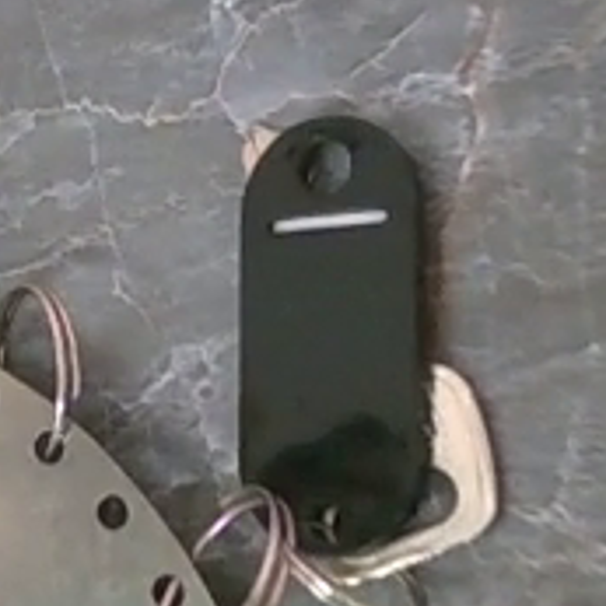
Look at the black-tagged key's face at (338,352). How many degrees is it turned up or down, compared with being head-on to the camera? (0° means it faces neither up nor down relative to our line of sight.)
Up by 6°
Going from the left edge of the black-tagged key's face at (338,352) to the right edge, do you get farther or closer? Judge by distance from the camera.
Closer
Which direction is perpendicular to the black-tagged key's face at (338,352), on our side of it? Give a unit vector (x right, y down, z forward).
(-0.46, -0.12, -0.88)
